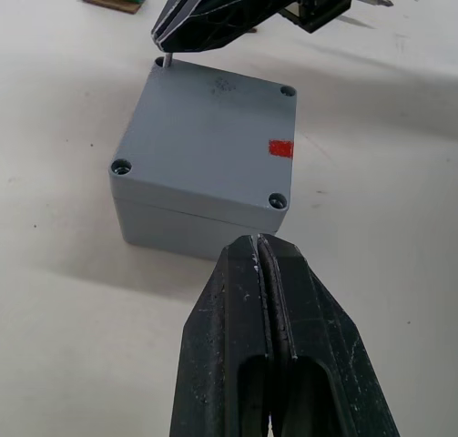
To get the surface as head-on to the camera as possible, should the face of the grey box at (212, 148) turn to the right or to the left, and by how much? turn it left by 9°
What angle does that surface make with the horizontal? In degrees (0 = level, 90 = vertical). 1°
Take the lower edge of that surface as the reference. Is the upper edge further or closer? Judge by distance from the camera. further
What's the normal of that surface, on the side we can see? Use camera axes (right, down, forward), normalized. (0.16, -0.50, -0.85)
